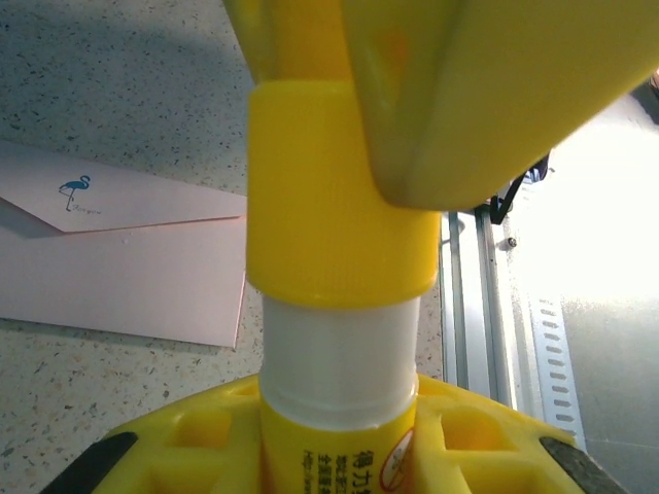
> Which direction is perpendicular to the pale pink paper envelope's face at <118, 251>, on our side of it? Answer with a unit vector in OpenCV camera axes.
[0.36, -0.37, -0.85]
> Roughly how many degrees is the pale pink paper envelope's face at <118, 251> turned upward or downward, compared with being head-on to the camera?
21° up
